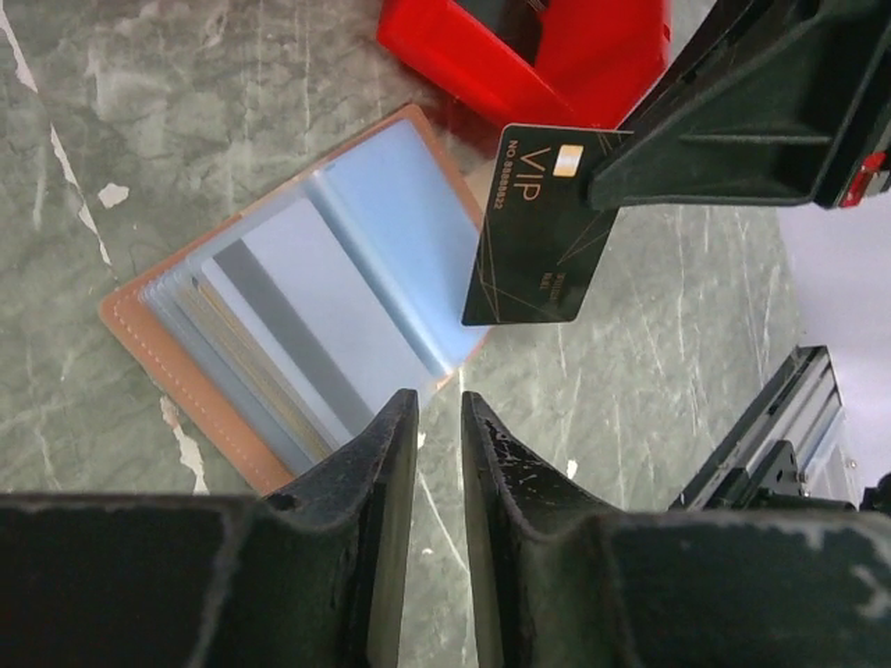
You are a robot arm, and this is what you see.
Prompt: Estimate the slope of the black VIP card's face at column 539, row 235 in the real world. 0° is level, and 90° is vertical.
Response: 51°

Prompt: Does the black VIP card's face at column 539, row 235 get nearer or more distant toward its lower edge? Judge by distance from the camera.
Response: More distant

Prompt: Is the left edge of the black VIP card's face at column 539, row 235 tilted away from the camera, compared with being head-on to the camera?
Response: No

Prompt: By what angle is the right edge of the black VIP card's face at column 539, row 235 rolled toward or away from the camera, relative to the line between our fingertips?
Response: Away by 13°

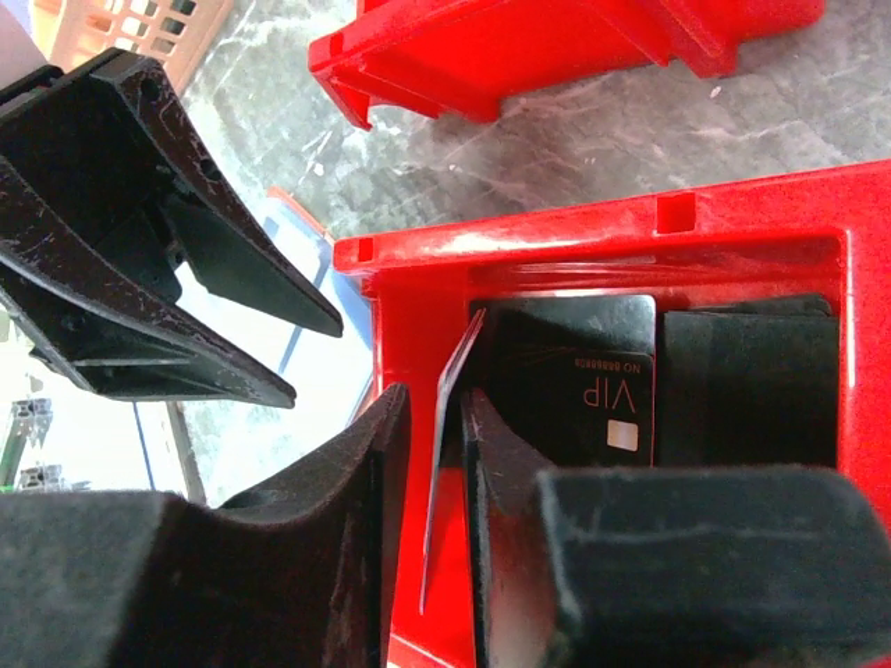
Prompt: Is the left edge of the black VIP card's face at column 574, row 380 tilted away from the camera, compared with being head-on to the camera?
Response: Yes

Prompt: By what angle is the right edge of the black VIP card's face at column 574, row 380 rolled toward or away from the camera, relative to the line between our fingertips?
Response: Toward by 42°

